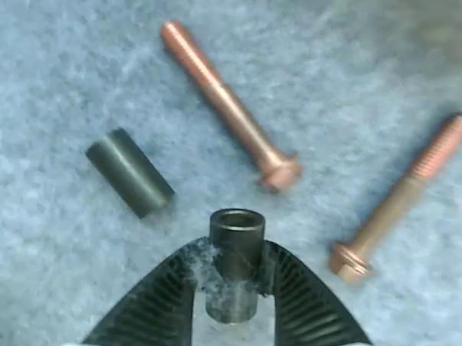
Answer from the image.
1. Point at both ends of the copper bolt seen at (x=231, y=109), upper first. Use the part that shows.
(x=166, y=22) and (x=289, y=186)
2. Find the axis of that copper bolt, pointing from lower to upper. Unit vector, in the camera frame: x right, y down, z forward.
[-0.61, -0.79, 0.02]
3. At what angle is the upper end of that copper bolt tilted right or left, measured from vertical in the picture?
left by 37 degrees
